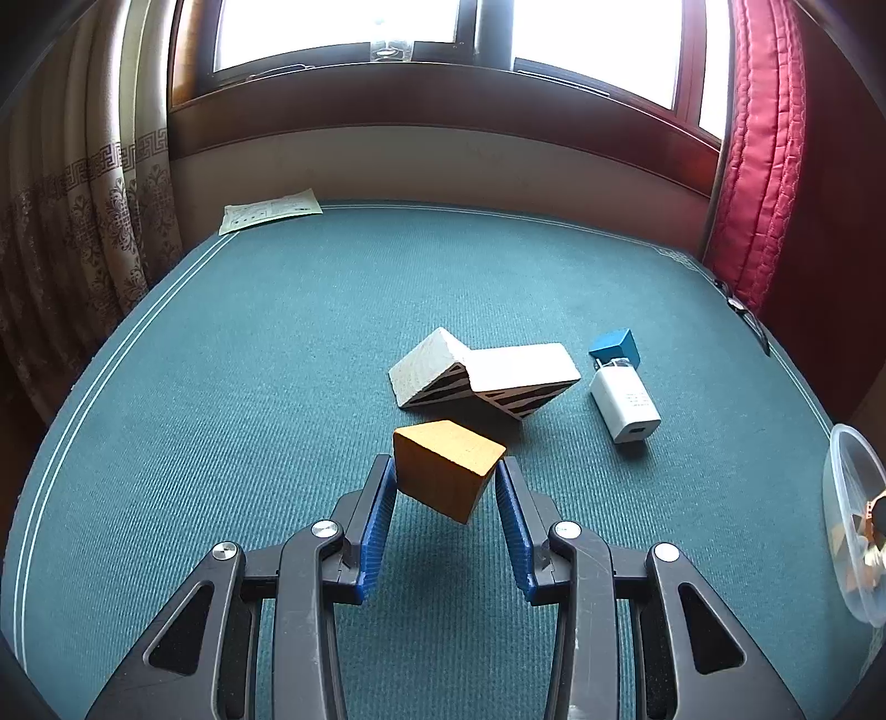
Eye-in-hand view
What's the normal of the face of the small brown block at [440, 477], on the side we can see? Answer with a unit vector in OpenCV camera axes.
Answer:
(-0.47, 0.47, -0.75)
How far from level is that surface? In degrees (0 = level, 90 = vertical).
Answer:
84 deg.
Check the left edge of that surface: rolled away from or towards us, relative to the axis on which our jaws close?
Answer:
Away.
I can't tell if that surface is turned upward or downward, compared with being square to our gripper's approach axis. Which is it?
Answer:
Down.
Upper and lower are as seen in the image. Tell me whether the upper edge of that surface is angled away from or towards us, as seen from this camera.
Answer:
Towards.
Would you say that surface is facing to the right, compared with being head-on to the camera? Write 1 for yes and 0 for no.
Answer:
0
